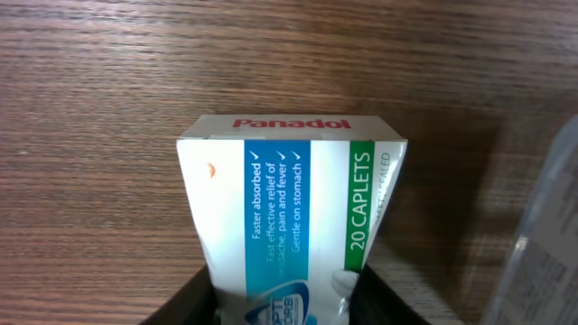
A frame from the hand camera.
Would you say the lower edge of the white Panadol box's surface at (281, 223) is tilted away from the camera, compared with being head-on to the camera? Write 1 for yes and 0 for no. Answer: 1
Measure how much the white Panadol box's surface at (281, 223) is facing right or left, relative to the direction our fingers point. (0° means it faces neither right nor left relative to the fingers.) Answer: right by 1°
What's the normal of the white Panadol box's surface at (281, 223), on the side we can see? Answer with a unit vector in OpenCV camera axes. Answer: [0.01, 0.27, -0.96]
